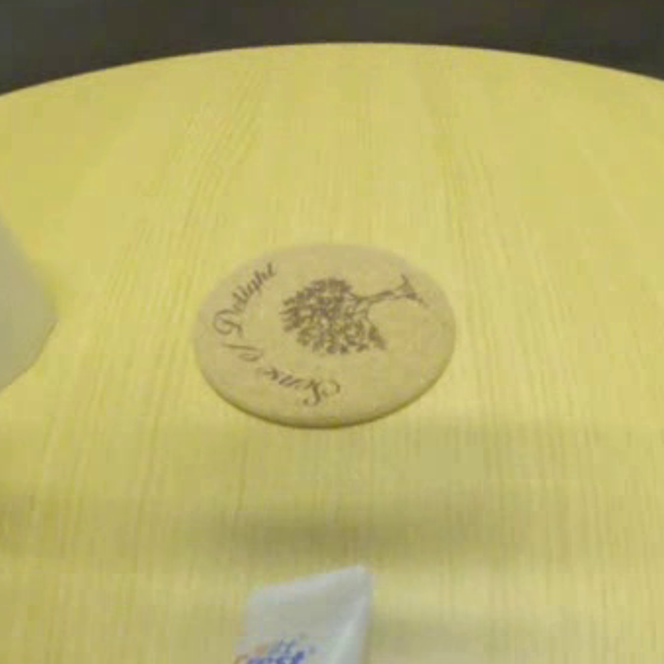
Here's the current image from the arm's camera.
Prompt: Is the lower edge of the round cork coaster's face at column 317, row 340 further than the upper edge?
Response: No.

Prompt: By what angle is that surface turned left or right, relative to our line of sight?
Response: Left by 4 deg.

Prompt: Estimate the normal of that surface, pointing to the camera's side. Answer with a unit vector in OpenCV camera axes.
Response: (-0.04, -0.66, -0.75)

